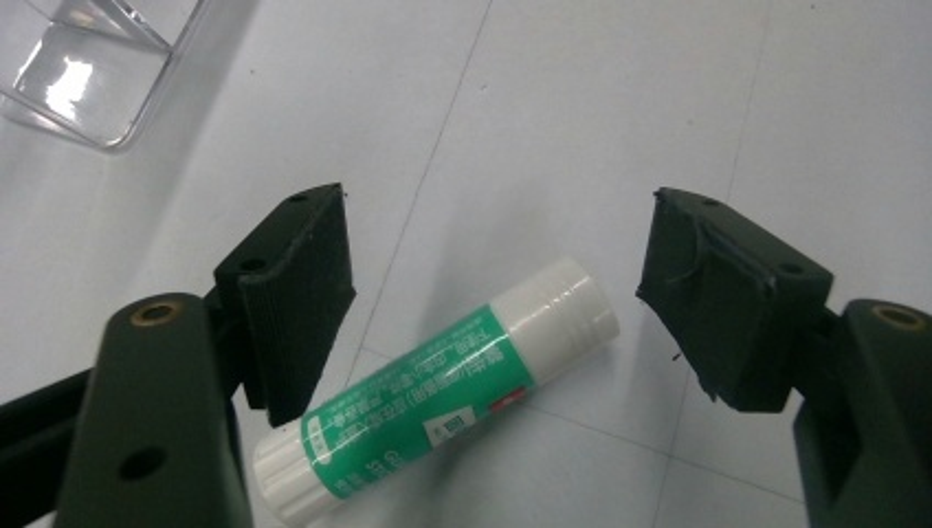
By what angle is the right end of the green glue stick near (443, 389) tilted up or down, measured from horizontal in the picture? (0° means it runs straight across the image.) up by 32 deg
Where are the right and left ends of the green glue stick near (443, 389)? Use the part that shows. (601, 292) and (264, 498)
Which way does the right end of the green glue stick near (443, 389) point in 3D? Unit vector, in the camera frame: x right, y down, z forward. [0.85, -0.52, 0.04]
